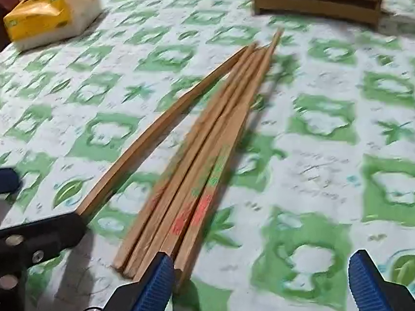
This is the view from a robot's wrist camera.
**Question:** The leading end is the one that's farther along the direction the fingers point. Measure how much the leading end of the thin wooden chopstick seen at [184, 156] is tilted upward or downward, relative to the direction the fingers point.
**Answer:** Upward by 38 degrees

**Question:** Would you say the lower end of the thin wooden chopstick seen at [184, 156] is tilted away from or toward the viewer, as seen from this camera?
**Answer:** Toward the viewer

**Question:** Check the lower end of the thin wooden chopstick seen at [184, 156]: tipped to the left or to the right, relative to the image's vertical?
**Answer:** To the left

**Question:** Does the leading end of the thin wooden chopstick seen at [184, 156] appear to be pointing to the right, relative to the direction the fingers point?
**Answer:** Yes

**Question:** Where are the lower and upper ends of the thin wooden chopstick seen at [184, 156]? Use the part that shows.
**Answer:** [120, 272] and [257, 45]

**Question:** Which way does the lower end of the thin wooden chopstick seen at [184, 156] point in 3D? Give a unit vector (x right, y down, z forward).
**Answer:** x=-0.39, y=0.71, z=-0.58

